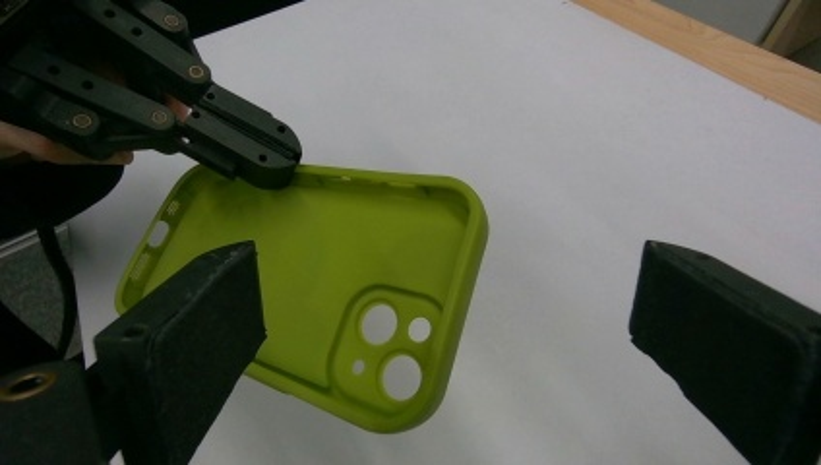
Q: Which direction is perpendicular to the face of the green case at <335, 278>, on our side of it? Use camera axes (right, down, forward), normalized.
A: [-0.42, -0.38, -0.83]
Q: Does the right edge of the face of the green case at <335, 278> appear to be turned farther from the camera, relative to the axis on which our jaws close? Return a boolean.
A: false
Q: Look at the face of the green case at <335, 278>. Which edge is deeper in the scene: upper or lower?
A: upper
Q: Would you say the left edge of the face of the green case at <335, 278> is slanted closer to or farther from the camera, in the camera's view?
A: farther
